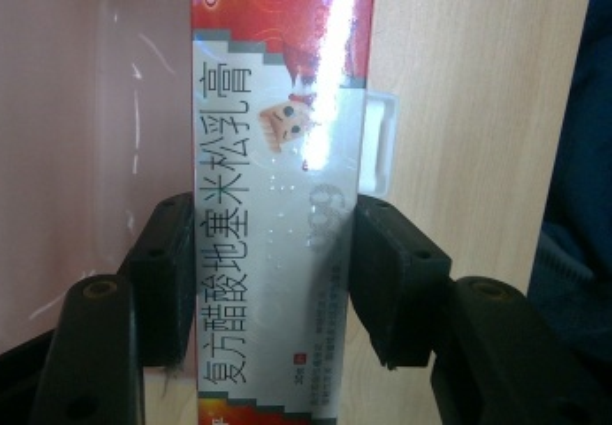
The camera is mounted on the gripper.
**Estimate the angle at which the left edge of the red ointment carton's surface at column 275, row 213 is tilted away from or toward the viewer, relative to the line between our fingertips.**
toward by 1°

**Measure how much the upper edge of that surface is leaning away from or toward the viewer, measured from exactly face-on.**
toward by 10°

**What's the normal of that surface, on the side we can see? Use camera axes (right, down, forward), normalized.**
x=0.19, y=0.18, z=-0.97

